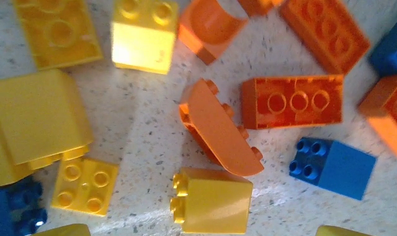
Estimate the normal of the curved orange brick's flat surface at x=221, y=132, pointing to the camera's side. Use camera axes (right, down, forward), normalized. (0.23, 0.00, -0.97)
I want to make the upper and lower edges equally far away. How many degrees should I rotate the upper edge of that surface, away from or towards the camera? turn it away from the camera by 3°
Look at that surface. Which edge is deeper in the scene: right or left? the right edge
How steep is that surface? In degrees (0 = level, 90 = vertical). 0°
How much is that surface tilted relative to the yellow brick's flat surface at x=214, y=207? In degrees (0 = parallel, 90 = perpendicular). 1°
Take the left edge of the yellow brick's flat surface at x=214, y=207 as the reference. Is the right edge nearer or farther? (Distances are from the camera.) farther
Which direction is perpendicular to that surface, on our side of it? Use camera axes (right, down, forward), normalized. (0.21, -0.01, -0.98)
